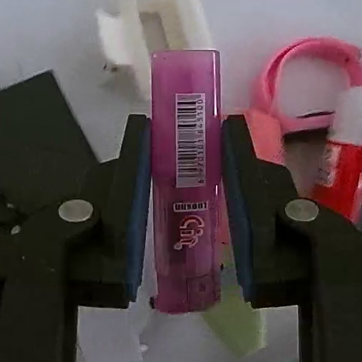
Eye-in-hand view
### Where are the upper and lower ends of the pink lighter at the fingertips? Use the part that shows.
x=185, y=50 and x=186, y=313

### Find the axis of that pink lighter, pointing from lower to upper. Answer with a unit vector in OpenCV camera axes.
[-0.01, -0.98, -0.18]

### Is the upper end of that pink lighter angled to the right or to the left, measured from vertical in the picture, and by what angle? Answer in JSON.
{"direction": "none", "degrees": 0}

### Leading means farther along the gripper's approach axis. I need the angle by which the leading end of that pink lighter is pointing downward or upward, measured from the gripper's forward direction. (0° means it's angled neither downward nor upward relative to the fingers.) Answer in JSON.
{"direction": "up", "degrees": 64}

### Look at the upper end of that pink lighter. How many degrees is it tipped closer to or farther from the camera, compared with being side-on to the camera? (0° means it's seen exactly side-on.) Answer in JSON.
{"direction": "closer", "degrees": 12}

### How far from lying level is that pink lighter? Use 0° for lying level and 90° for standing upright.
16 degrees.

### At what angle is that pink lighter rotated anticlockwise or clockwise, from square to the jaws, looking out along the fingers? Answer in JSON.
{"direction": "anticlockwise", "degrees": 1}

